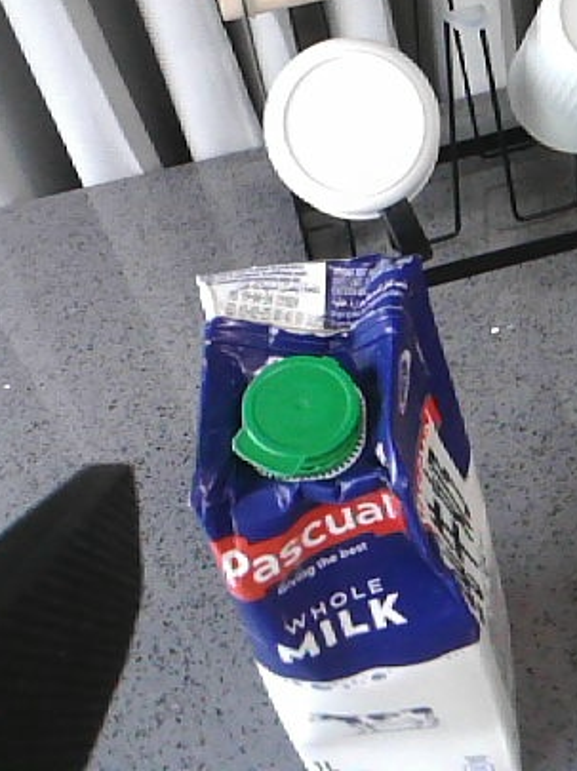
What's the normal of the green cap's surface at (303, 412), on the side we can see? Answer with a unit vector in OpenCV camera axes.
x=-0.12, y=-0.52, z=-0.84
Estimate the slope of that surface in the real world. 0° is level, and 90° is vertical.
14°.
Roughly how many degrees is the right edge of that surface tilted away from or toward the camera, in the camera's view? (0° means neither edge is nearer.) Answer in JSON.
{"direction": "toward", "degrees": 7}
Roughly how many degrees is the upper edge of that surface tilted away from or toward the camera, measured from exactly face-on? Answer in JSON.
{"direction": "away", "degrees": 30}
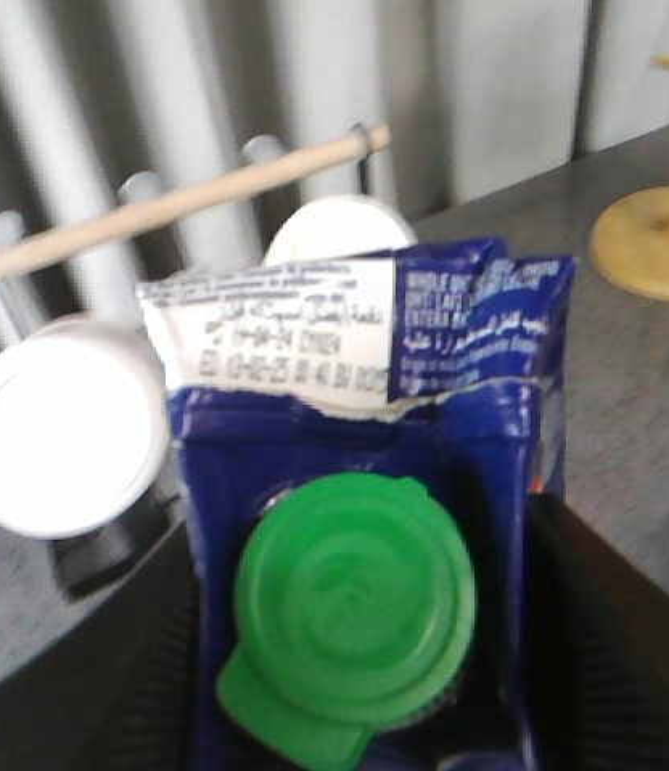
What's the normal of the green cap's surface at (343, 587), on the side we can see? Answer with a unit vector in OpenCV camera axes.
x=-0.01, y=-0.14, z=-0.99
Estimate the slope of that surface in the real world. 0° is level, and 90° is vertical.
36°.
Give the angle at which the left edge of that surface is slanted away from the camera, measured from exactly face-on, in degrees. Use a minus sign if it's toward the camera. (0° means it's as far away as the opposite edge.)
0
